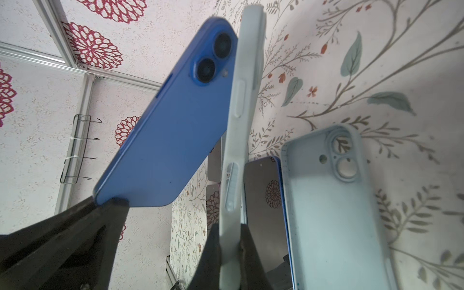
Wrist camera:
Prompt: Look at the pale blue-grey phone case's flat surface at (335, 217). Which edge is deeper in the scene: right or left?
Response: Left.

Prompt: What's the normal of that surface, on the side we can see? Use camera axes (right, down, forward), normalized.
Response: (-0.86, -0.09, -0.50)

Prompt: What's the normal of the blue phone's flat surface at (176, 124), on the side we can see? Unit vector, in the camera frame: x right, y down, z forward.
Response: (0.56, 0.61, -0.56)

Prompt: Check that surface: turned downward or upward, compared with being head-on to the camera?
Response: Down.

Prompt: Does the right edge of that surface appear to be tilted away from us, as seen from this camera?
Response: Yes.

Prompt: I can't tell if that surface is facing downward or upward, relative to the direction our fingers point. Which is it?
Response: Down.

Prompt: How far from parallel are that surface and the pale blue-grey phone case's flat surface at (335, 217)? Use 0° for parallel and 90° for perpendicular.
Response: 75 deg.

